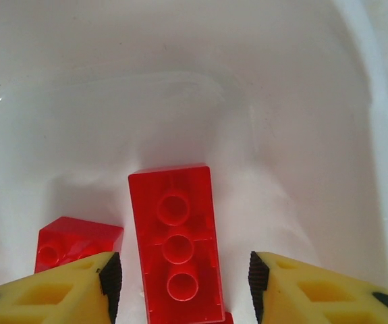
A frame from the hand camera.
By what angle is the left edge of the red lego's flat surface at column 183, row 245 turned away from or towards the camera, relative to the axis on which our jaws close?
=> 2 degrees away.
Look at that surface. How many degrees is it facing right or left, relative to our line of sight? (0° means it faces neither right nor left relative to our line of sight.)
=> 2 degrees left.
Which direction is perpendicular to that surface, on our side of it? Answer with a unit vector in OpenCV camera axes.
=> [0.00, 0.06, -1.00]
